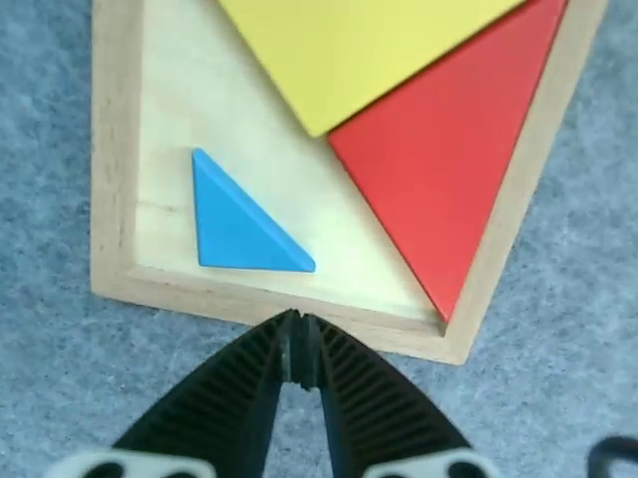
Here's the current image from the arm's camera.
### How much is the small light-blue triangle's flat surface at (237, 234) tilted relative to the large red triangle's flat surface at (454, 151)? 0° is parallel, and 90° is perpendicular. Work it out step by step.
Normal (right, down, forward): x=-0.06, y=0.38, z=-0.92
Other normal: x=-0.03, y=0.38, z=-0.92
Result: 1°

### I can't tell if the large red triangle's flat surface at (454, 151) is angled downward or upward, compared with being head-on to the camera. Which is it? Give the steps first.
Normal (right, down, forward): x=-0.03, y=0.38, z=-0.92
Result: downward

